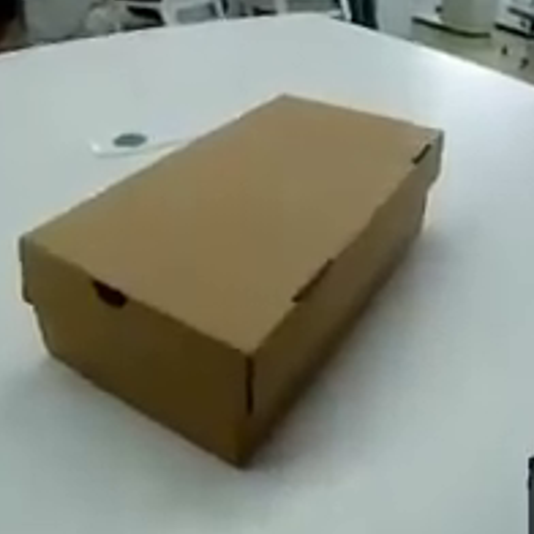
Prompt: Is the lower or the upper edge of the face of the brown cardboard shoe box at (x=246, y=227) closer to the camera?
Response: the lower edge

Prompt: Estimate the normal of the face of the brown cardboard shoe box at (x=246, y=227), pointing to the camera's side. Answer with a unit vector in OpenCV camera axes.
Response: (0.03, -0.81, -0.59)

